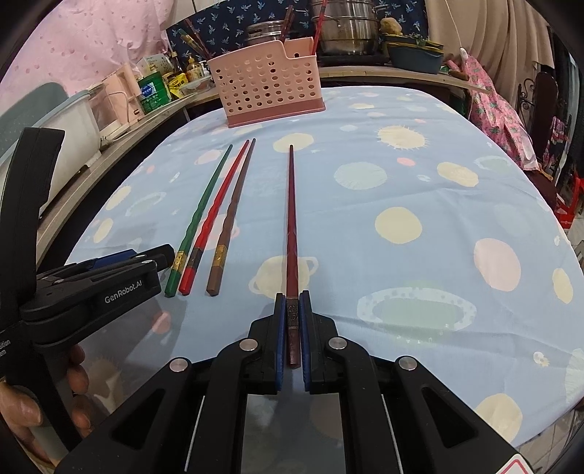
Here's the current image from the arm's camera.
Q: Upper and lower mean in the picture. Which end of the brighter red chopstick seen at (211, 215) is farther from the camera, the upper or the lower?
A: Upper
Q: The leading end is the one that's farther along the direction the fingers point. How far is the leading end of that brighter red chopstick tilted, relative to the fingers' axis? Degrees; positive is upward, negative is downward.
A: 35
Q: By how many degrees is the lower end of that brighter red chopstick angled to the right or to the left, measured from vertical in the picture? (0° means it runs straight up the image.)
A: 23 deg left
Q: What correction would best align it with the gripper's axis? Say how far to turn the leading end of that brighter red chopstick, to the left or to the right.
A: Turn it 4 deg left
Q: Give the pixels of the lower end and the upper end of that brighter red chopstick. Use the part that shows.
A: (182, 295) and (248, 140)
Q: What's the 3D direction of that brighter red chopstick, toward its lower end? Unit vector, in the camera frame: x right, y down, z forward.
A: [-0.06, 0.74, -0.67]
